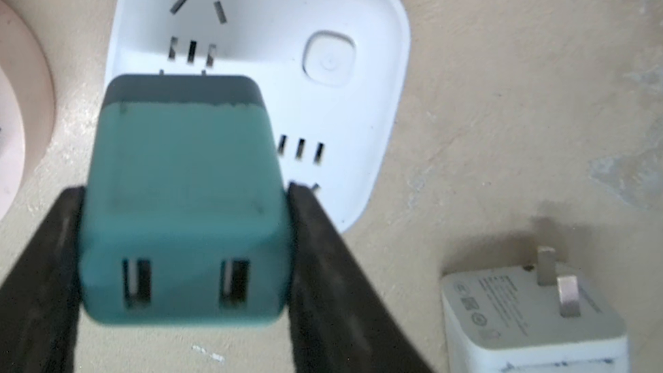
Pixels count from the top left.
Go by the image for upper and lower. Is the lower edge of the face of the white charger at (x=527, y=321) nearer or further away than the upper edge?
Nearer
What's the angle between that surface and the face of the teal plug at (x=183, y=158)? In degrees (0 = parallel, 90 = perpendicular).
18 degrees
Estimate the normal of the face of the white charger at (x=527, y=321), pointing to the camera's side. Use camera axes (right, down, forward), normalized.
(-0.08, -0.77, -0.64)
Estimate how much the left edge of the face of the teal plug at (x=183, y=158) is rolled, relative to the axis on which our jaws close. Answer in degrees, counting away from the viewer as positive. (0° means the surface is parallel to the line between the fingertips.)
1
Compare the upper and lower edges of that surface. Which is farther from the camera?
Upper
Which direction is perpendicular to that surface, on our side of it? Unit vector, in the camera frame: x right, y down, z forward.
(0.16, -0.63, -0.76)
